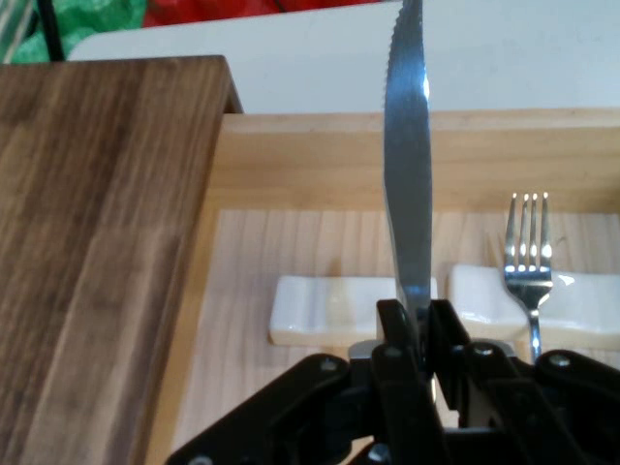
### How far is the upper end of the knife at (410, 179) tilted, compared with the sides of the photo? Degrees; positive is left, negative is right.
2

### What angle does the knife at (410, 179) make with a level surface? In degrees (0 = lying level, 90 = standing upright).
41°.

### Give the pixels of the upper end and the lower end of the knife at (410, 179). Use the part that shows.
(404, 0) and (416, 348)

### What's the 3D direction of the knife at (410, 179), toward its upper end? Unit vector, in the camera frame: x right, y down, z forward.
x=-0.06, y=-0.98, z=-0.16

